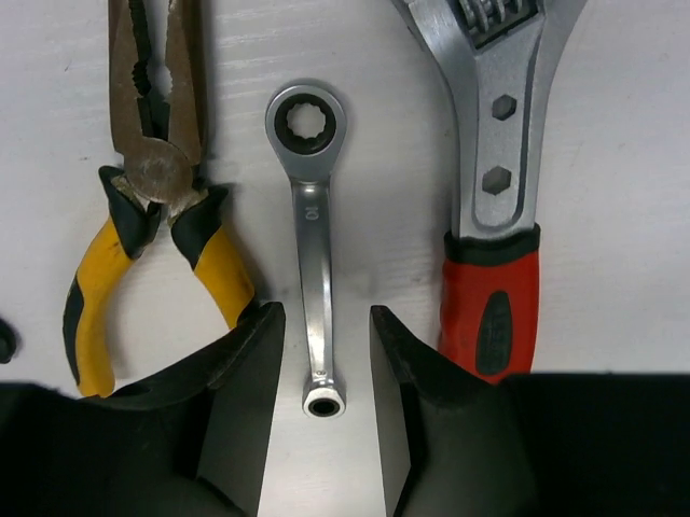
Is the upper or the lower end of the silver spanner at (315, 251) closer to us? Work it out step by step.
Ends: lower (326, 417); upper (303, 82)
Axis, upper to lower (right, down, forward): x=0.01, y=0.82, z=0.57
Result: upper
